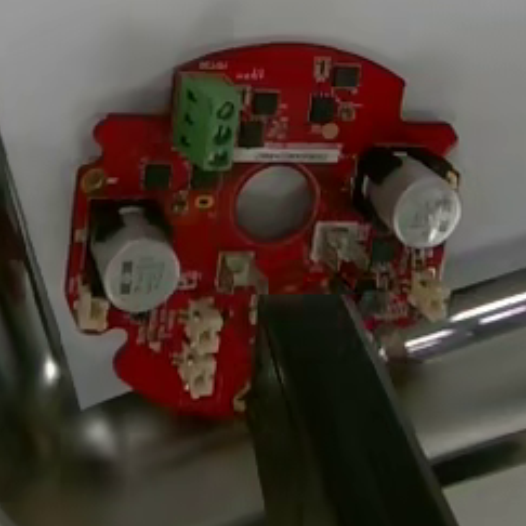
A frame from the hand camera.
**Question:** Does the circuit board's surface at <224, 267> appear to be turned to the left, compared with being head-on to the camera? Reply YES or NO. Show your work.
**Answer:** Normal (right, down, forward): [0.36, 0.49, -0.80]
Result: NO

